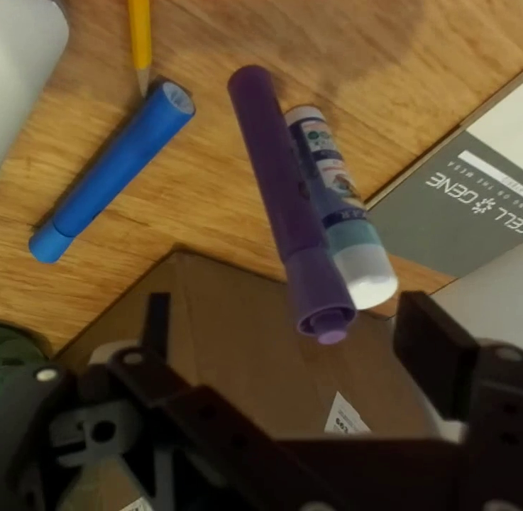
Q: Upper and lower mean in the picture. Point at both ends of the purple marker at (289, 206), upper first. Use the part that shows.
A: (242, 67) and (335, 342)
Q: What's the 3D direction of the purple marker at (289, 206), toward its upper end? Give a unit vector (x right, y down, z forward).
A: [-0.23, -0.82, 0.52]
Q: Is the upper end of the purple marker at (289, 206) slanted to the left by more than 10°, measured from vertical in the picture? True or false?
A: True
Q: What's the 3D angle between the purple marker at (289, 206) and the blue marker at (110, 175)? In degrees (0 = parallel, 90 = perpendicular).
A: 89°
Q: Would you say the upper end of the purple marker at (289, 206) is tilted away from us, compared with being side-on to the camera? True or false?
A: True
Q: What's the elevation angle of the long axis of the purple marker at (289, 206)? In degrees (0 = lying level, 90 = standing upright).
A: 86°
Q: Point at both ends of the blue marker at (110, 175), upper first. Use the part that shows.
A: (184, 91) and (36, 258)
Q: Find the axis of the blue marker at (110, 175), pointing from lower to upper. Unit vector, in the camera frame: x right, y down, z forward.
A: [0.71, -0.53, -0.47]
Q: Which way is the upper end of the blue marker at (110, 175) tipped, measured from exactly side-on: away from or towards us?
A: Towards us
